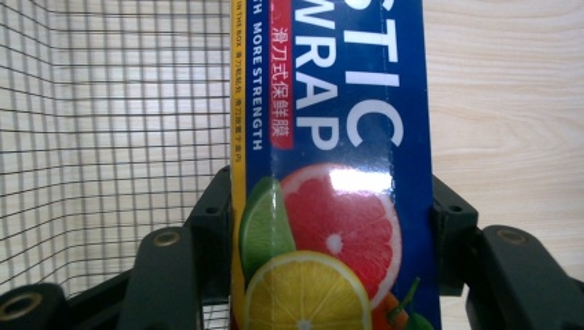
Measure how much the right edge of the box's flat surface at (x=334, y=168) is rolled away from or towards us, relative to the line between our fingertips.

away from us by 6 degrees

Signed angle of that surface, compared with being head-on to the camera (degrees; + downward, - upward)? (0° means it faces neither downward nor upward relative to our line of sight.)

-6

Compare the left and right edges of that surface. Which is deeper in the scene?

the right edge

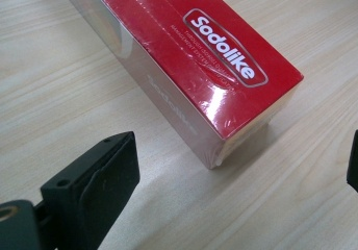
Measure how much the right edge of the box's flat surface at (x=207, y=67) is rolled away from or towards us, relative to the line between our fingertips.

away from us by 10 degrees

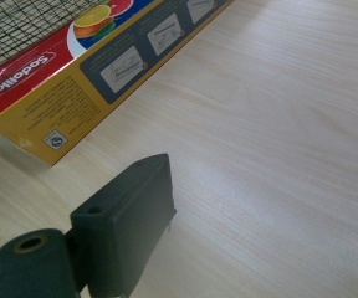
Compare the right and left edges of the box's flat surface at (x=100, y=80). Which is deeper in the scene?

the right edge

